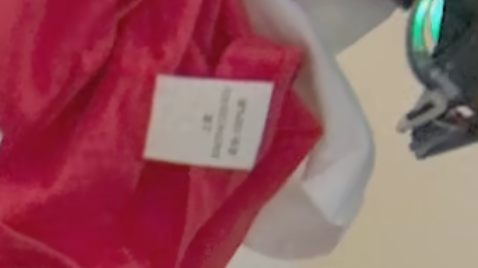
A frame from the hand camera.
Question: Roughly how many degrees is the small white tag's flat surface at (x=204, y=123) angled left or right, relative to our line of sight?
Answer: Right by 21 degrees

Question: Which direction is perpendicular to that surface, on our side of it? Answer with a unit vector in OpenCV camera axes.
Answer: (0.40, 0.04, -0.92)

